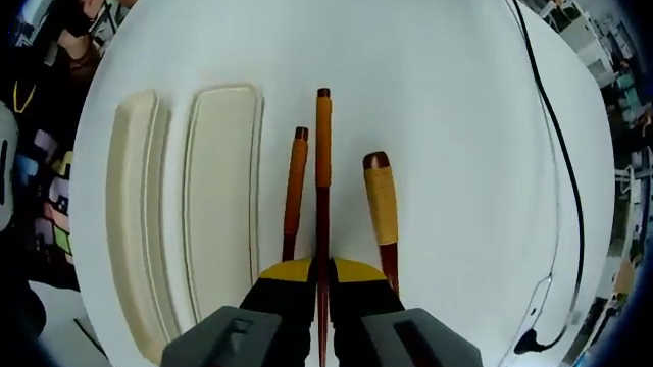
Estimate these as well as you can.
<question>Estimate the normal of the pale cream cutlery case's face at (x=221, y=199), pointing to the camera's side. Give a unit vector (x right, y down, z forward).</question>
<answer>(0.02, -0.05, -1.00)</answer>
